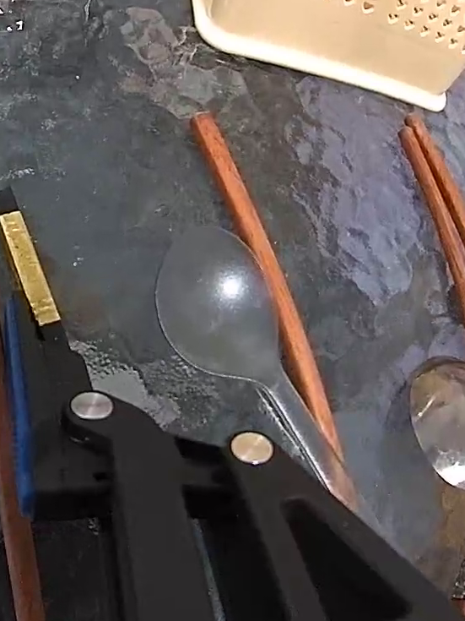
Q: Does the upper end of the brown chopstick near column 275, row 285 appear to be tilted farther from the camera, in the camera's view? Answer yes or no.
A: Yes
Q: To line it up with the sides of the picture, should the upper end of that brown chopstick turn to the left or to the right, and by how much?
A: Turn it 21° right
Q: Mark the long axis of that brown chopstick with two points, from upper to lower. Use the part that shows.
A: column 197, row 113 and column 333, row 462
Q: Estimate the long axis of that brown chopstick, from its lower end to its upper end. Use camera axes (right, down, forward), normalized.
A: [-0.36, -0.92, 0.17]
